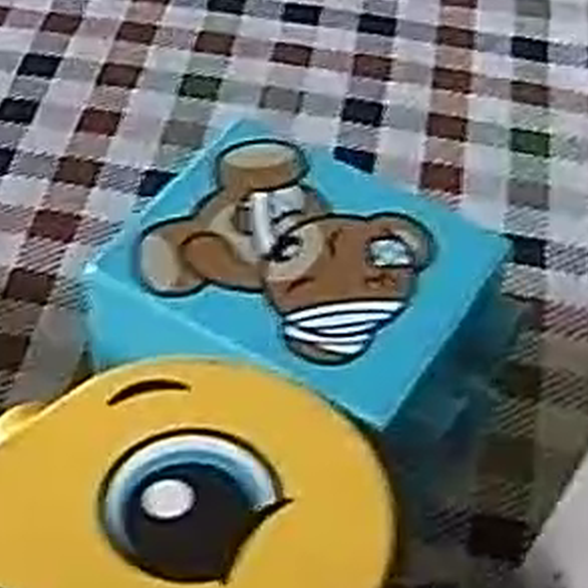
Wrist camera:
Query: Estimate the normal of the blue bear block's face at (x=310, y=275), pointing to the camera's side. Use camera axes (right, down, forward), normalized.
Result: x=0.06, y=-0.66, z=-0.75
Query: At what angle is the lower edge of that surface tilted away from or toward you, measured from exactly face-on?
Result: 42 degrees toward me
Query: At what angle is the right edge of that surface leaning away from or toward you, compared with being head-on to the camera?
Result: 6 degrees away from me
